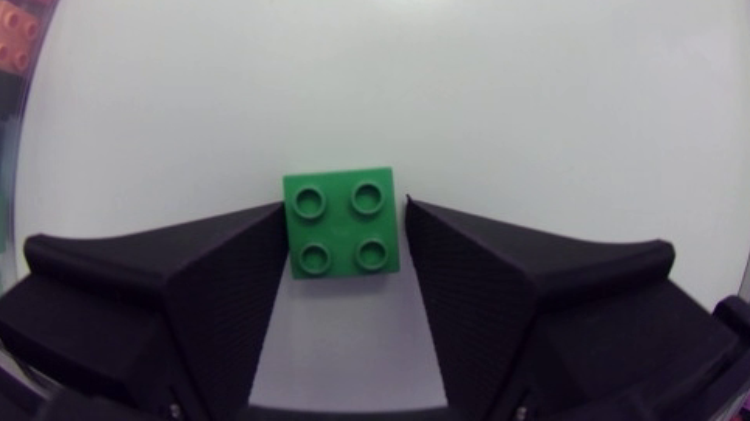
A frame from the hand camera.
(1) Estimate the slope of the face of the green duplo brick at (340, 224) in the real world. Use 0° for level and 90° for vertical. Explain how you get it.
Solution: Normal (right, down, forward): [0.06, 0.08, -0.99]
Up: [0.06, 0.14, -0.99]
Result: 3 deg
